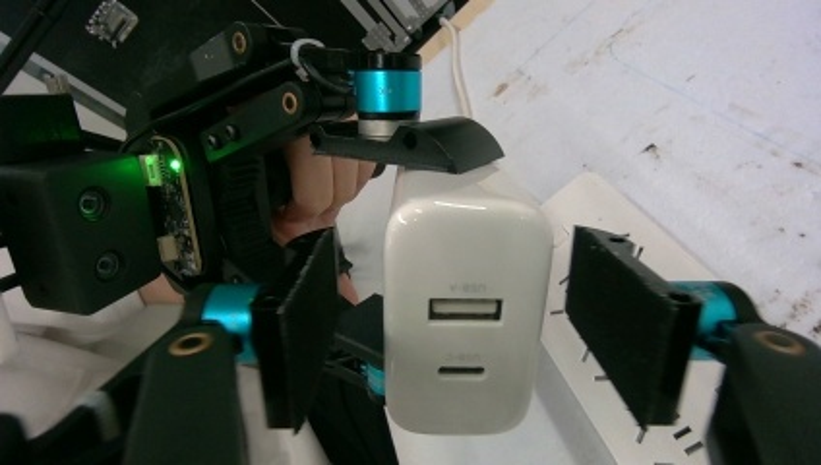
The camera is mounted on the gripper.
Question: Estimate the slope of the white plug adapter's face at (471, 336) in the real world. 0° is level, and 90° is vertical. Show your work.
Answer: Normal (right, down, forward): [0.01, 0.28, -0.96]
Up: [-0.60, -0.46, -0.65]
Result: 60°

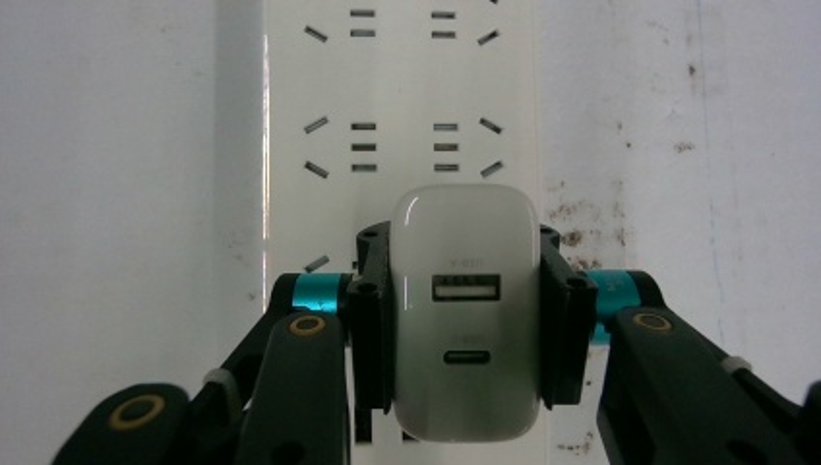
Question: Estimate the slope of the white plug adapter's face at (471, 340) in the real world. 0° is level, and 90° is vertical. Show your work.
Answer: Normal (right, down, forward): [-0.01, 0.01, -1.00]
Up: [0.08, -0.05, -1.00]
Result: 6°

